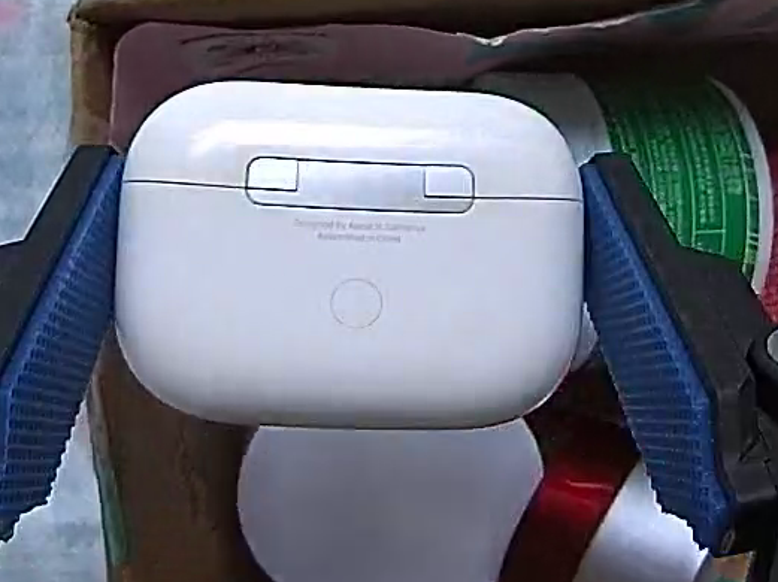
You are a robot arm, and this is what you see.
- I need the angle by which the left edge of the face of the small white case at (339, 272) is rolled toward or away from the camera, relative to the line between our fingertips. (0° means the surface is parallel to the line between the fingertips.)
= Away from the camera by 3 degrees
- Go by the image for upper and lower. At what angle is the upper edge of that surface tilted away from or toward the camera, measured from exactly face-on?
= Toward the camera by 2 degrees
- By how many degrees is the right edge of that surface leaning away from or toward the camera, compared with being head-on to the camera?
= Toward the camera by 3 degrees
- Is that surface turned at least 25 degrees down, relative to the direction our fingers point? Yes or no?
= No
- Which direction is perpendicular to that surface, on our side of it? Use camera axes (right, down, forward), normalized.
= (-0.01, 0.06, -1.00)
